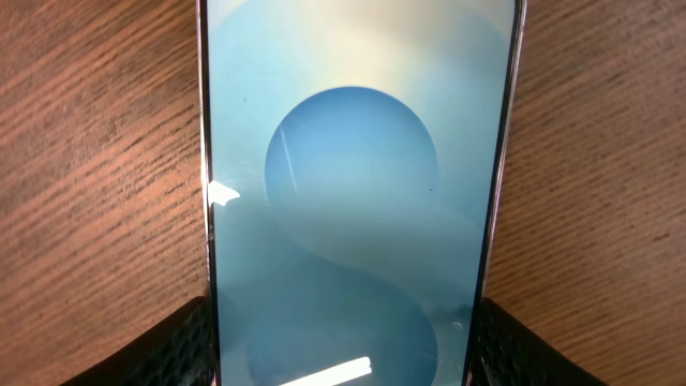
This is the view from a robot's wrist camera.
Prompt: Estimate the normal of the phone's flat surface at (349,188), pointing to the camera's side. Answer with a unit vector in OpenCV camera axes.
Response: (0.02, 0.21, -0.98)

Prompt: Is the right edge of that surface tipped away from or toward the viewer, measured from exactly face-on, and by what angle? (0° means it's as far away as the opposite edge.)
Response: 2° away

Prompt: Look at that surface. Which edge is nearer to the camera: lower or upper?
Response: upper

